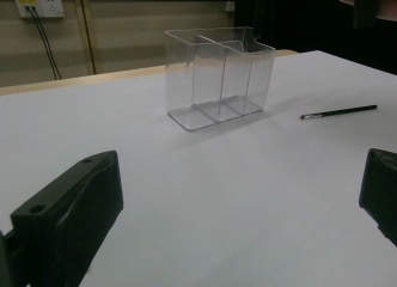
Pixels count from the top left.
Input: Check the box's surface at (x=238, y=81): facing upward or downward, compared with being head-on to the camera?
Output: Down
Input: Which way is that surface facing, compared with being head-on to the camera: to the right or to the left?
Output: Right
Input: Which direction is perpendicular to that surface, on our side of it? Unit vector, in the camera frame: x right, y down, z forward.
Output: [0.52, 0.50, -0.69]
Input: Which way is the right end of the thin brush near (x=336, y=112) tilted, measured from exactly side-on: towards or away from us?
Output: Away
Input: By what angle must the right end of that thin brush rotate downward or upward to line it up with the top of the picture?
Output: Turn it down by 9°
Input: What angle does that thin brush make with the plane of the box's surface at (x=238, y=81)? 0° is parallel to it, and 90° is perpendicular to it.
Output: 13°
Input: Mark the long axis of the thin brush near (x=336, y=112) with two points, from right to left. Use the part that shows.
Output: (x=377, y=106) and (x=300, y=118)
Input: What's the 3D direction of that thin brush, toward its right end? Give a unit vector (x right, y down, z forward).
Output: [0.95, -0.16, 0.28]
